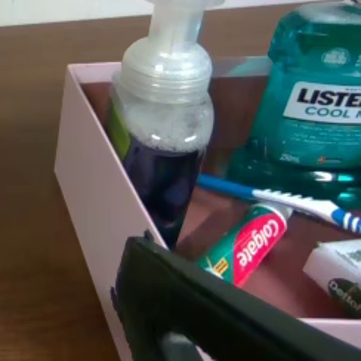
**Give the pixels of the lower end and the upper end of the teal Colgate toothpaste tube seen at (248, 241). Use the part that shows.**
(215, 277) and (282, 204)

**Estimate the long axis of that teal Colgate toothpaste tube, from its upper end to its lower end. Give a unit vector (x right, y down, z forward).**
x=-0.46, y=0.44, z=-0.77

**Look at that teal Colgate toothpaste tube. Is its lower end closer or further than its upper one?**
closer

